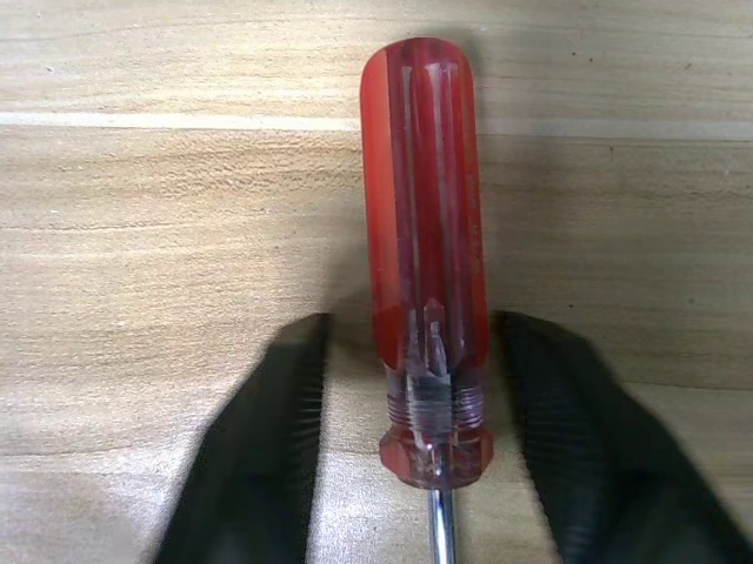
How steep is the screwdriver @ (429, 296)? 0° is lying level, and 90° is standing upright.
2°
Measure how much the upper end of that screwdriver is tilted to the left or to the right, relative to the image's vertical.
2° left
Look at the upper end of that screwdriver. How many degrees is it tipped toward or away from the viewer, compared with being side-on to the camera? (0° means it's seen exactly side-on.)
6° toward
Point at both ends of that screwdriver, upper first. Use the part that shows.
(418, 37) and (438, 563)
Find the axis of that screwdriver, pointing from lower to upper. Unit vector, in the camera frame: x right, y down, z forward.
[-0.04, -1.00, -0.05]
